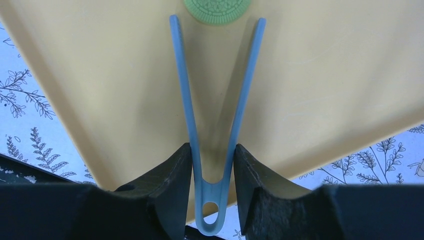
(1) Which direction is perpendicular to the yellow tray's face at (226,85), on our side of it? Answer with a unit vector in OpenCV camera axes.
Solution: (-0.01, 0.16, -0.99)
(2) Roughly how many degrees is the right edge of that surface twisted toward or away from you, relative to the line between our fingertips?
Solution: away from me by 1°
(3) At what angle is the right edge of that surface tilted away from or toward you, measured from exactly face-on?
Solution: away from me by 3°
